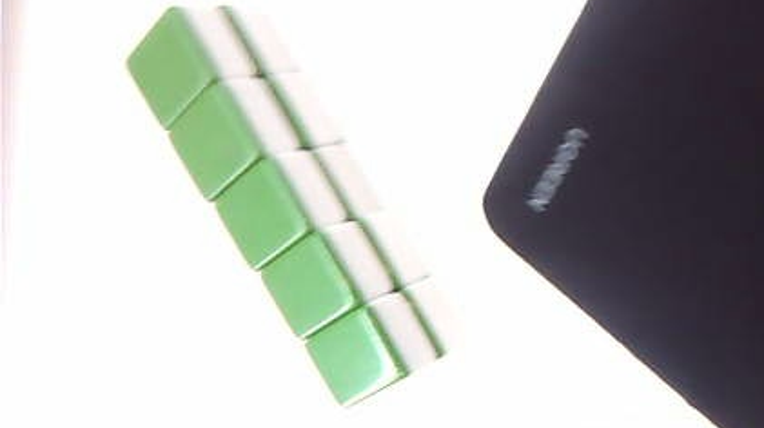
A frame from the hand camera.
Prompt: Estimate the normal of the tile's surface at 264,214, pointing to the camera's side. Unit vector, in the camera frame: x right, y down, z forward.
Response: [-0.64, 0.20, -0.74]

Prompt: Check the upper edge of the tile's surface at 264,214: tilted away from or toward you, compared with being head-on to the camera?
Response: toward

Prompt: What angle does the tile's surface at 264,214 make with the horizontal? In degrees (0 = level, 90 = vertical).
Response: 2°

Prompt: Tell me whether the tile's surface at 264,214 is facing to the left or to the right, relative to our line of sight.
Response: left

